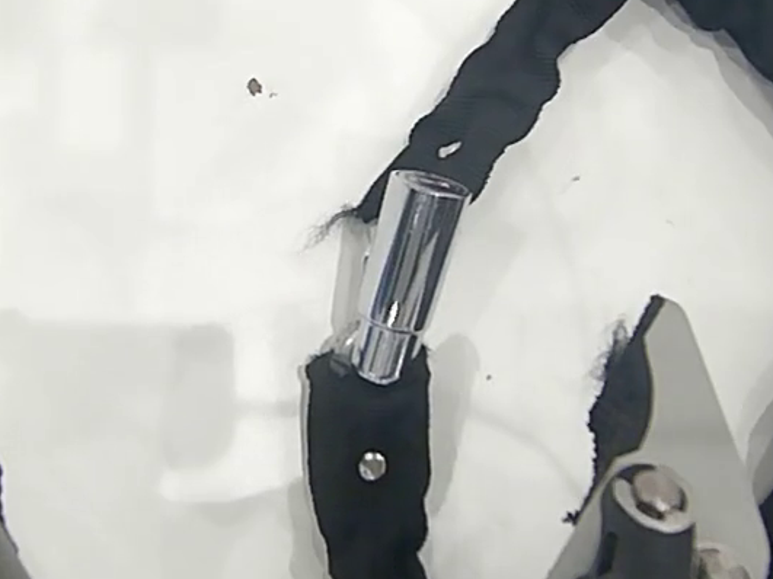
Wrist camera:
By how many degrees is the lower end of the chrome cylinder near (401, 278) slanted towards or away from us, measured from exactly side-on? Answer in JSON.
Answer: {"direction": "away", "degrees": 14}
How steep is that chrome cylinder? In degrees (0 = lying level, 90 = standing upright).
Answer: 26°
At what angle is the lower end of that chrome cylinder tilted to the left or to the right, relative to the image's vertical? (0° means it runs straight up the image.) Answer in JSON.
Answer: {"direction": "left", "degrees": 16}
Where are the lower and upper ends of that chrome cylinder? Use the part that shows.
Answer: (371, 381) and (431, 174)
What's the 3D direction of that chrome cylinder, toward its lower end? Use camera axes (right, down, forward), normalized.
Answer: (-0.27, 0.93, 0.26)
